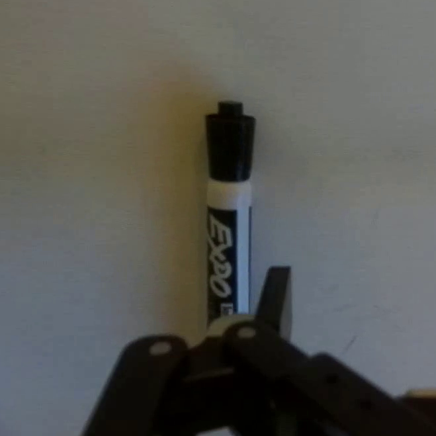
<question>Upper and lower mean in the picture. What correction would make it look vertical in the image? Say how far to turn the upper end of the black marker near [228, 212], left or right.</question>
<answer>0 degrees</answer>
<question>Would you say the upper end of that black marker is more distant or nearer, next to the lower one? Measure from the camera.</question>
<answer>nearer</answer>
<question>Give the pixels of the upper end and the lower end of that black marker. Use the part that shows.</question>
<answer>[228, 101] and [229, 322]</answer>
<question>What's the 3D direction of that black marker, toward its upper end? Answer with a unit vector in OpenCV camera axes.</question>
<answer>[-0.01, -0.95, -0.32]</answer>
